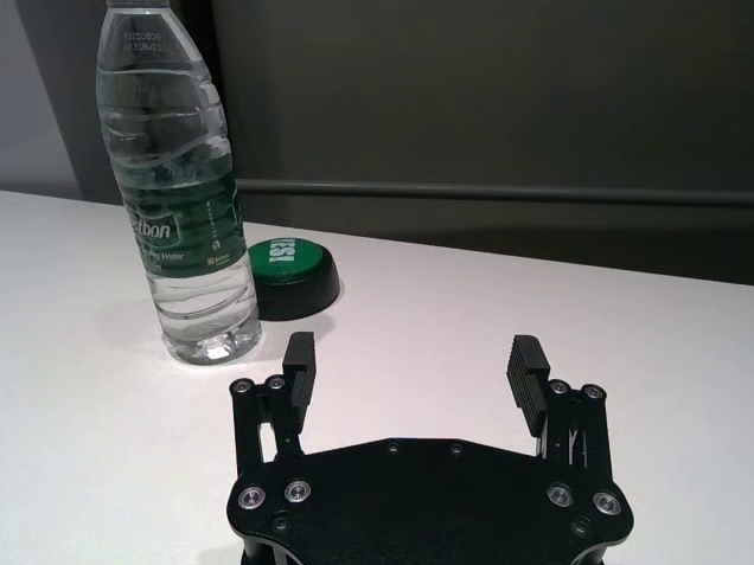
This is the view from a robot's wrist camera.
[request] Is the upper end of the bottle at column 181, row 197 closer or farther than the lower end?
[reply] closer
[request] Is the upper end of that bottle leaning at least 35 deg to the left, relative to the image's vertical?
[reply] no
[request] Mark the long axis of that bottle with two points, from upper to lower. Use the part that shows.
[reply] column 132, row 0 and column 221, row 361
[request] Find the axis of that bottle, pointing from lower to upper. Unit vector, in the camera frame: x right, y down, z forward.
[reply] x=-0.03, y=-0.88, z=-0.48
